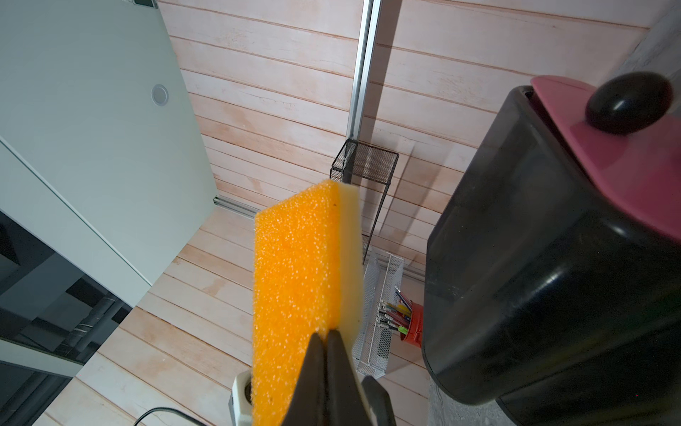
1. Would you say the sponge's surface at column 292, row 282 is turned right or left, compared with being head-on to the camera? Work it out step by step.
Normal (right, down, forward): [-0.66, -0.21, -0.72]
Result: left
